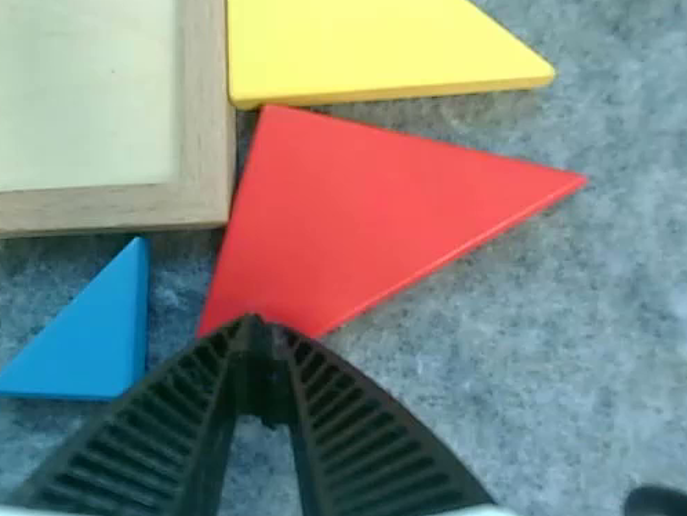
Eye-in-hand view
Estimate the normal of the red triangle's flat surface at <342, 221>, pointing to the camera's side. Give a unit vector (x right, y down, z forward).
[-0.06, -0.08, -1.00]
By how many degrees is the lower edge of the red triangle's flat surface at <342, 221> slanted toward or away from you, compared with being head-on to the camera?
Toward by 8°.
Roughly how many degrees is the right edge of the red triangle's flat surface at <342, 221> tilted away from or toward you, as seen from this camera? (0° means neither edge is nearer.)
Toward by 3°.
